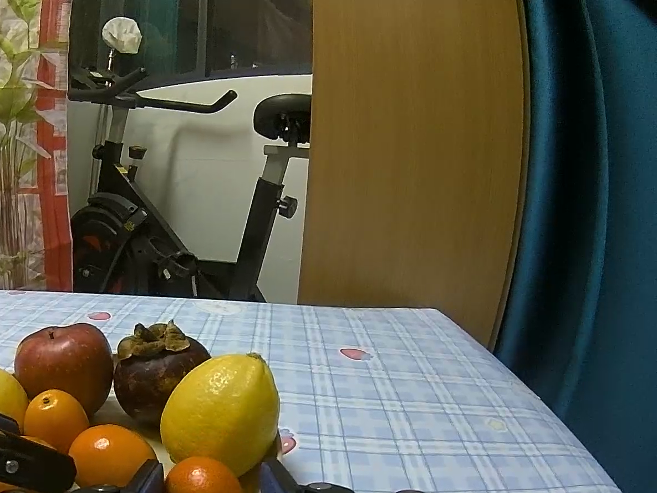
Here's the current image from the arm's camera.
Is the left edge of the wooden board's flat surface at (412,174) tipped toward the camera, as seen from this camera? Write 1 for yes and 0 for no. 0
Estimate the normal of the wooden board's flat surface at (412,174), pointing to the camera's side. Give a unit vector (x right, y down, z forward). (-0.36, 0.12, -0.92)
